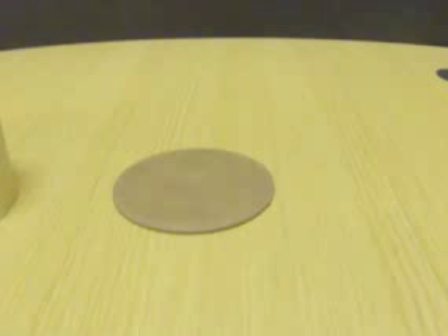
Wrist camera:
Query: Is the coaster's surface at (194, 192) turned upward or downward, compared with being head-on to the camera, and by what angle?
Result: 57° up.
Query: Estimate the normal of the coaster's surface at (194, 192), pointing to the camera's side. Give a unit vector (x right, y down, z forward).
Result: x=-0.01, y=-0.86, z=-0.51
